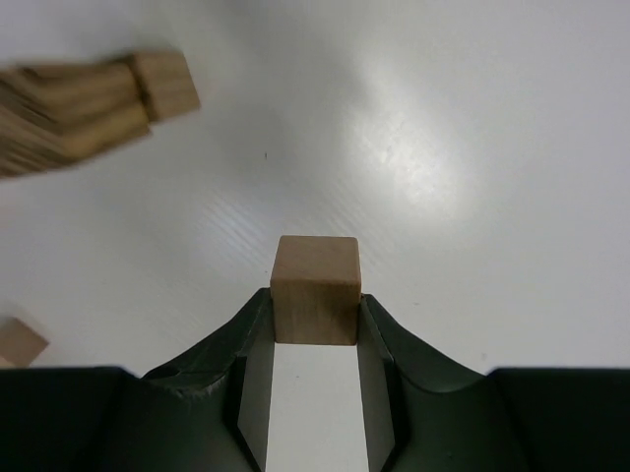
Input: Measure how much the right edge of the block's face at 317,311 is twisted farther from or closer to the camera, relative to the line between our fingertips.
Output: 2 deg farther.
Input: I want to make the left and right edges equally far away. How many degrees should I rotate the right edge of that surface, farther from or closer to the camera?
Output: Turn it 2 deg closer to the camera.
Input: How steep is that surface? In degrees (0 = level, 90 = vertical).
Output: 4 deg.
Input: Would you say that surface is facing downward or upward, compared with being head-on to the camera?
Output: Down.
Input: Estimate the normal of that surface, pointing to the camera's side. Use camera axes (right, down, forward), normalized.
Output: (0.02, 0.47, -0.88)
